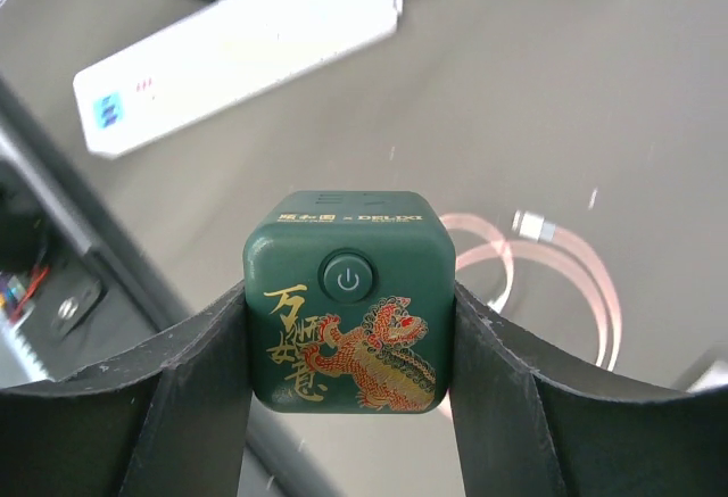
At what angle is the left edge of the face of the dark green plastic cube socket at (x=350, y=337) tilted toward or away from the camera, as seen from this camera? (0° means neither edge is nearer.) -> away by 2°
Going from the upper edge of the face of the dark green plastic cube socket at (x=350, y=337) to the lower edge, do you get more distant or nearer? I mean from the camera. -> more distant
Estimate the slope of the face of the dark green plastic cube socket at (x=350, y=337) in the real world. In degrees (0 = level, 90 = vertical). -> 22°
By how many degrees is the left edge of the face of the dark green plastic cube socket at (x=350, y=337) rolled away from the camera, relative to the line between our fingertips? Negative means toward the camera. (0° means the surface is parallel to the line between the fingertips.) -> 1
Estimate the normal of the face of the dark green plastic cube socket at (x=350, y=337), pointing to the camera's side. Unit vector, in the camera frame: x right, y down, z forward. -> [0.00, 0.25, -0.97]
